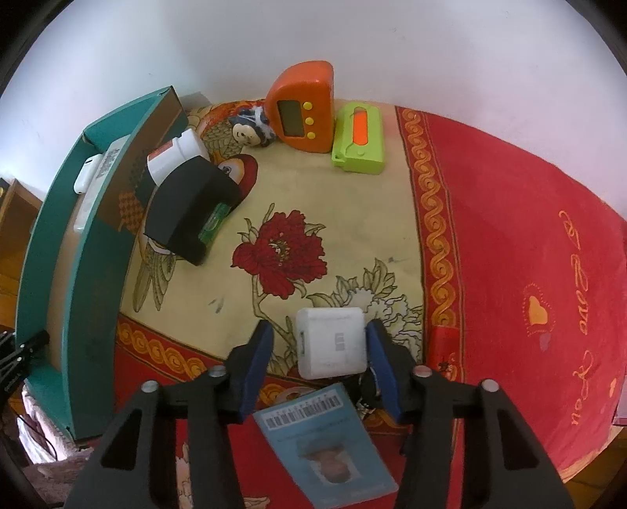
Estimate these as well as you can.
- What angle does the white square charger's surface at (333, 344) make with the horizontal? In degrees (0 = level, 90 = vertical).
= 4°
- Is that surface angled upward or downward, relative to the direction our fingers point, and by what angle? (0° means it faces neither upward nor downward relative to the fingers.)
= 32° up
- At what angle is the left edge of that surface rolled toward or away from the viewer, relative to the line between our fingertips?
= 0°
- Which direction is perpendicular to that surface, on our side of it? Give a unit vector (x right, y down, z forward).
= [-0.01, -0.32, -0.95]
